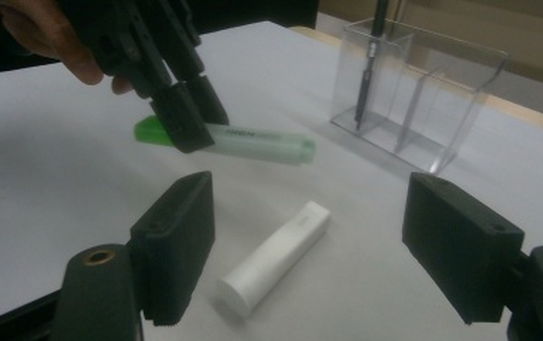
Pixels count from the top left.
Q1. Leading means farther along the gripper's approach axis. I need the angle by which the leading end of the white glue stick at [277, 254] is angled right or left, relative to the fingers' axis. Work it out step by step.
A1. Ends: right [325, 208]; left [226, 303]
Axis, left to right (right, down, forward): [0.64, -0.43, 0.63]
Fingers: [0.02, -0.31, 0.95]
Result: 40 degrees right

